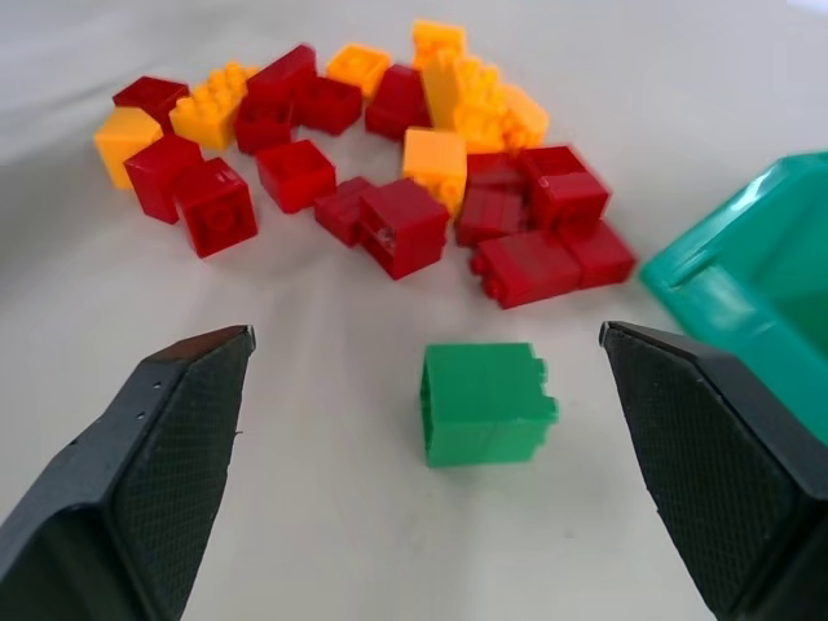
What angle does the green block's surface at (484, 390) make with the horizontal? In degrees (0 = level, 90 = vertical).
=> 3 degrees
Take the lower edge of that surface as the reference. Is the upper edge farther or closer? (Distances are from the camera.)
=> farther
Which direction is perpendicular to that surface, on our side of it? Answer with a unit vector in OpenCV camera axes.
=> (0.04, -0.62, -0.78)
